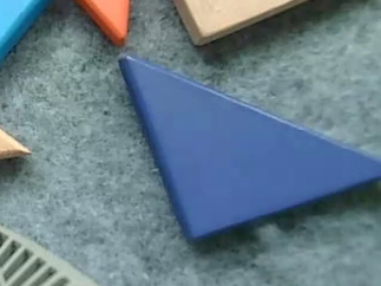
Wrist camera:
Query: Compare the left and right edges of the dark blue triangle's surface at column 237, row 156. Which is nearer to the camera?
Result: left
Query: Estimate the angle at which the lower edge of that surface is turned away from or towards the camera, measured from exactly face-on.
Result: 5 degrees towards
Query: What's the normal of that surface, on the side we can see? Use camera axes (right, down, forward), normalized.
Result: [0.18, -0.10, -0.98]
